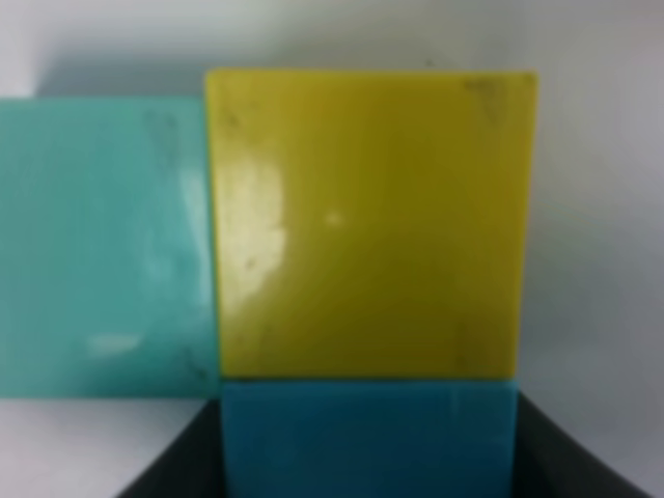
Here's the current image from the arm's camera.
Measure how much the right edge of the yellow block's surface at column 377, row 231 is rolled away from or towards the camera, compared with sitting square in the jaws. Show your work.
Normal (right, down, forward): (0.00, 0.21, -0.98)
Line between the fingertips: (1.00, -0.01, 0.00)
Result: 0°

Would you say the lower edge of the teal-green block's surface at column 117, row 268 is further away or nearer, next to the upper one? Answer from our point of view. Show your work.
Normal (right, down, forward): (-0.20, 0.20, -0.96)
Result: further away

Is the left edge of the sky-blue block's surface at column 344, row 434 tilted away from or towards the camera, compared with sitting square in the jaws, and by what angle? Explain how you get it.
Normal (right, down, forward): (-0.03, 0.24, -0.97)
Line between the fingertips: (1.00, -0.01, 0.00)
Result: away by 2°

